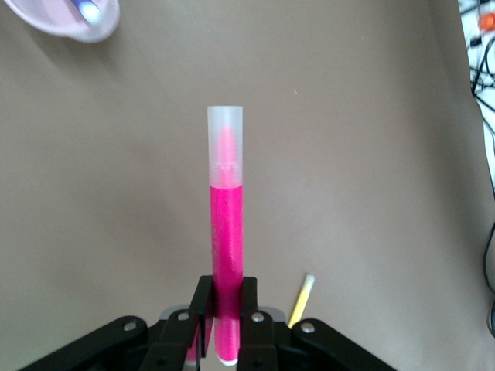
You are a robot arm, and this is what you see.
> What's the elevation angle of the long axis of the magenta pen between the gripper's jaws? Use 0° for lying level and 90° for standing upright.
6°
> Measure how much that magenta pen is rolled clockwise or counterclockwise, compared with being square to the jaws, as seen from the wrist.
Clockwise by 1°
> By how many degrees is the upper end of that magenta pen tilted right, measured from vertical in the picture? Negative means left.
0
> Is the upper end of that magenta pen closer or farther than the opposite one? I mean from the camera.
Closer
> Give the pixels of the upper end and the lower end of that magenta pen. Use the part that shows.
x=225, y=106 and x=227, y=365
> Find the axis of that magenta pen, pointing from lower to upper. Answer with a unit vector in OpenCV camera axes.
(0.01, -0.98, -0.22)
